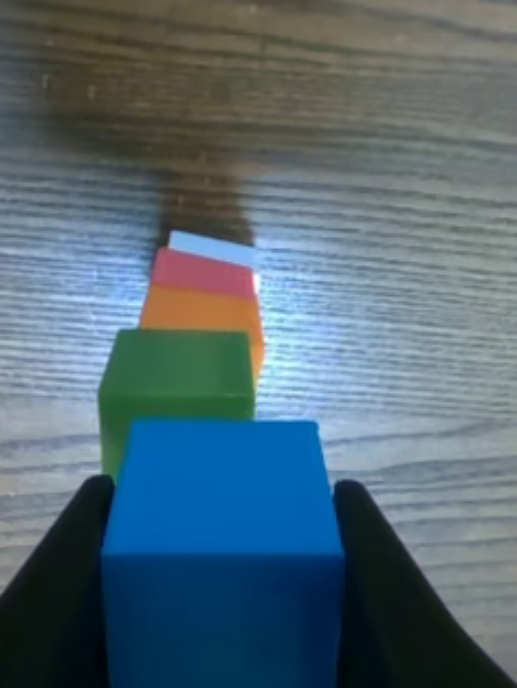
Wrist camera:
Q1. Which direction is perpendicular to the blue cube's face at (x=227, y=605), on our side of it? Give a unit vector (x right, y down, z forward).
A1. (0.07, 0.34, -0.94)

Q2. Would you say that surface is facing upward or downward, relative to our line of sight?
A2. Down.

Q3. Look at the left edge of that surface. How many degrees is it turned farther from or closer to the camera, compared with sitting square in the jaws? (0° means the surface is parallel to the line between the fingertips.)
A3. Closer by 2°.

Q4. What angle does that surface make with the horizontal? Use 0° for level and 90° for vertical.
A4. 3°.

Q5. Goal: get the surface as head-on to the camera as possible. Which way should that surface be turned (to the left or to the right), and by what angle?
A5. Turn it left by 2°.

